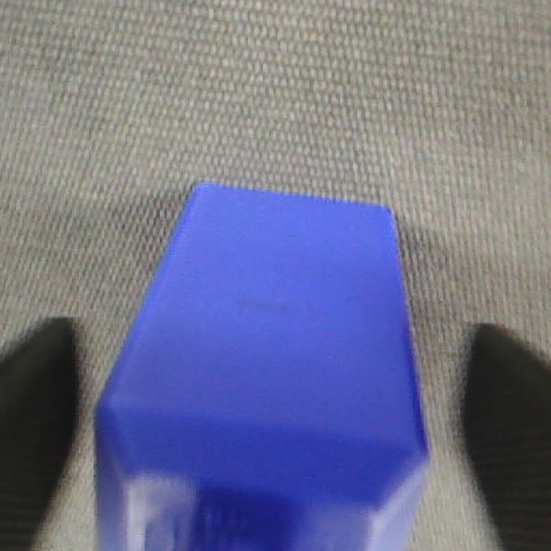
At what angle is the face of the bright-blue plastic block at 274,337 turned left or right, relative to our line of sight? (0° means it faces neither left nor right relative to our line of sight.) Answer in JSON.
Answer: {"direction": "right", "degrees": 10}
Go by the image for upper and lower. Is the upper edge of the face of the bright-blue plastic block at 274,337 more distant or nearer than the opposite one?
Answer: More distant
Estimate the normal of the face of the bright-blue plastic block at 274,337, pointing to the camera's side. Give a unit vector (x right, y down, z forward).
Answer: x=0.11, y=-0.82, z=-0.56
